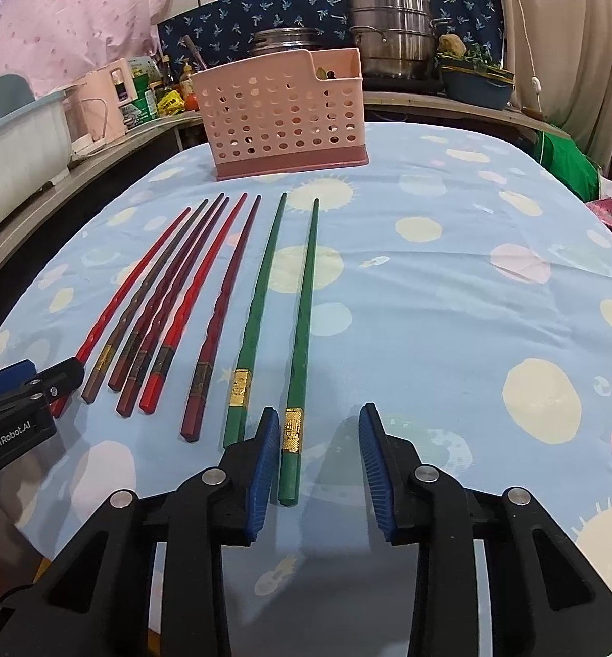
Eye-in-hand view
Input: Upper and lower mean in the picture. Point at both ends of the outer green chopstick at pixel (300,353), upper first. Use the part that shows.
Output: (316,198) and (286,507)
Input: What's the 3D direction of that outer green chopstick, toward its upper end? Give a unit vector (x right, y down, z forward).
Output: (0.07, -0.74, 0.67)
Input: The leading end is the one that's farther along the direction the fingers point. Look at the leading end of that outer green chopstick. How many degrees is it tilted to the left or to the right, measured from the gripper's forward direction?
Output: right by 3°
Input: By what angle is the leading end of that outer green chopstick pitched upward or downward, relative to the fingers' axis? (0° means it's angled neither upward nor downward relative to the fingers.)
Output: up by 35°
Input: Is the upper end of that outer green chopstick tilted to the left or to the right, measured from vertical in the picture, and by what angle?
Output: right by 6°
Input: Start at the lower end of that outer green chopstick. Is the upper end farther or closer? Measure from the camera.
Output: farther
